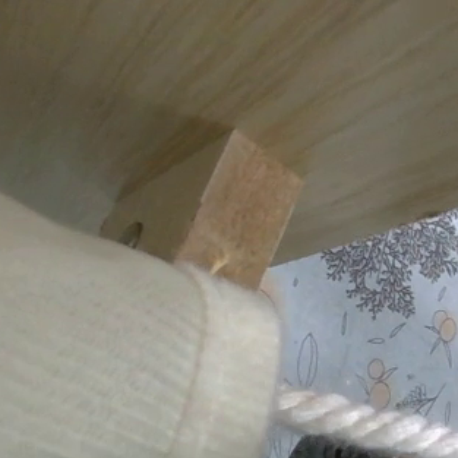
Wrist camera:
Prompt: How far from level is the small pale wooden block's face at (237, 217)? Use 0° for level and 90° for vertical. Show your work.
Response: Normal (right, down, forward): (0.45, -0.17, -0.88)
Up: (0.41, -0.21, -0.89)
Result: 3 deg

